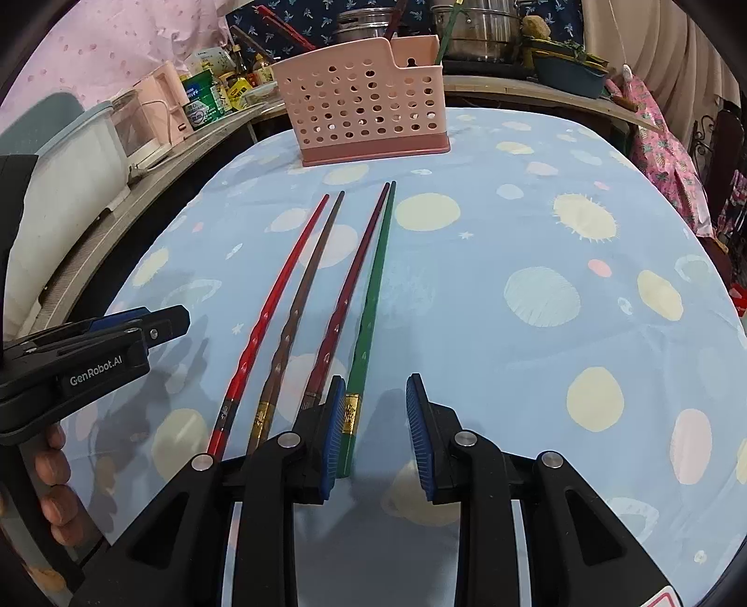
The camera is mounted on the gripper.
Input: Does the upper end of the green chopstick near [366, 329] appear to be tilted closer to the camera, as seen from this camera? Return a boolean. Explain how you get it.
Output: Ends: upper [394, 181]; lower [340, 478]
Axis, lower to upper (right, down, forward): x=0.14, y=-0.78, z=0.61
Result: False
